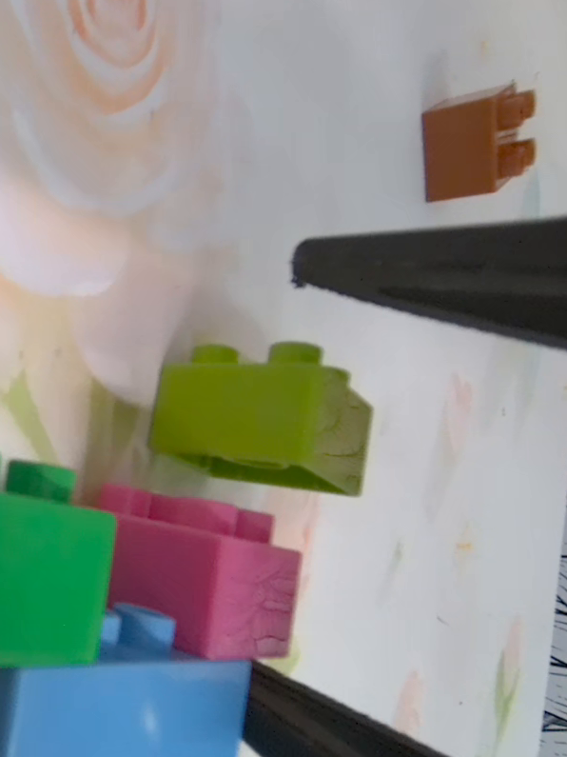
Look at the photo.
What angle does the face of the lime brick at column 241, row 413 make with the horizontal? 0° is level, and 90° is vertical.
86 degrees
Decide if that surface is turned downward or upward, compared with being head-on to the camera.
upward
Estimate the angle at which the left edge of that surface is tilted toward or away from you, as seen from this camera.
20 degrees away from me
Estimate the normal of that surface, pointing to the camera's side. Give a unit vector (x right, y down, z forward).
[-0.29, -0.17, -0.94]
